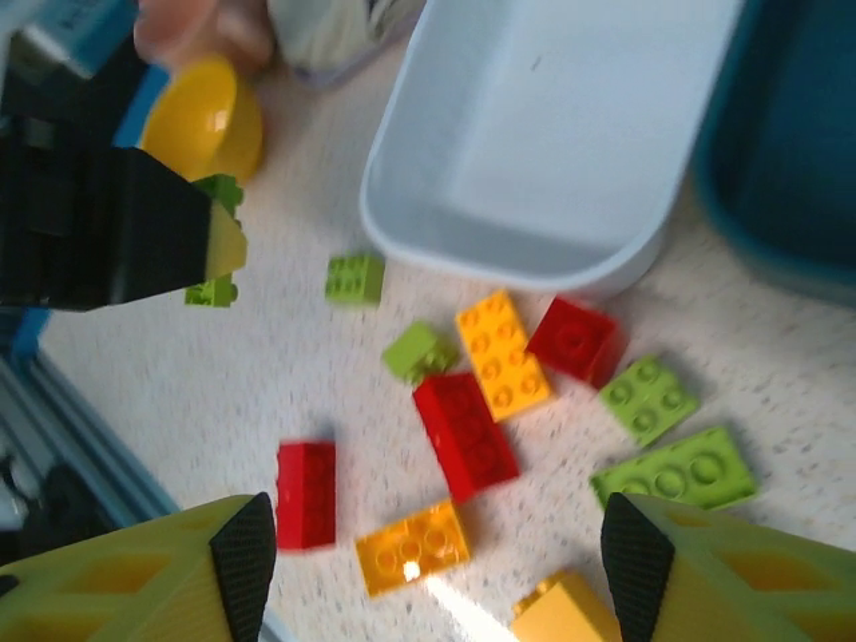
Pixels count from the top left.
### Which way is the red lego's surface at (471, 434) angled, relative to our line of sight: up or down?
Up

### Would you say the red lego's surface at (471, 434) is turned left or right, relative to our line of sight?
Right

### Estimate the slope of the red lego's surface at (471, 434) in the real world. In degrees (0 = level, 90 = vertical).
62 degrees

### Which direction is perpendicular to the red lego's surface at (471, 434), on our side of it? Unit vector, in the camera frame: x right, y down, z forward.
[0.47, -0.59, -0.66]

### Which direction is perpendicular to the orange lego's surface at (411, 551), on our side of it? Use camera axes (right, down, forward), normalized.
[-0.45, -0.29, -0.85]

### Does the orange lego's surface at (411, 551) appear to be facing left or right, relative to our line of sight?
Left

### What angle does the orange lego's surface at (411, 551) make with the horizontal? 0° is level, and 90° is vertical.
3 degrees

